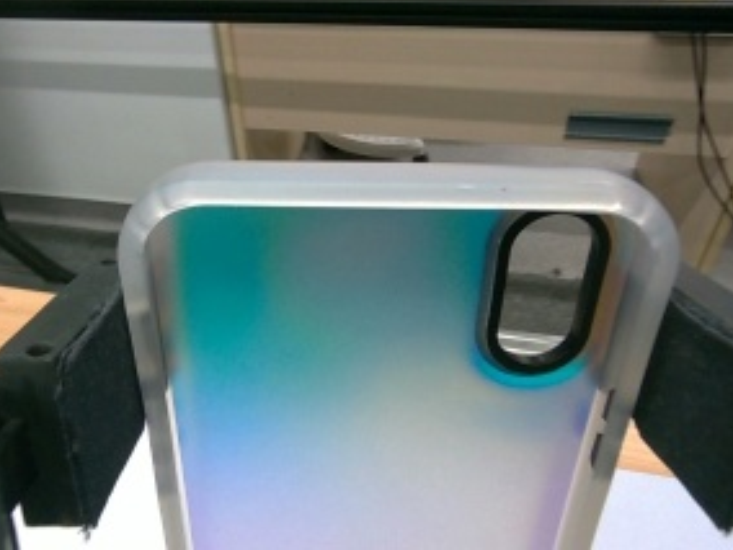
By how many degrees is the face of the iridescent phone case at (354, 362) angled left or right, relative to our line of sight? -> 6 degrees right
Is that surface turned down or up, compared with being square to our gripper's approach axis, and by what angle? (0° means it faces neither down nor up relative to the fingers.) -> 6 degrees down
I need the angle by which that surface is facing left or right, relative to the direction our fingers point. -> 2 degrees right
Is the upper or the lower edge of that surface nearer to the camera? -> upper
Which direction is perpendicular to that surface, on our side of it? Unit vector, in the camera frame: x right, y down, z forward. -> [0.10, 0.46, -0.88]
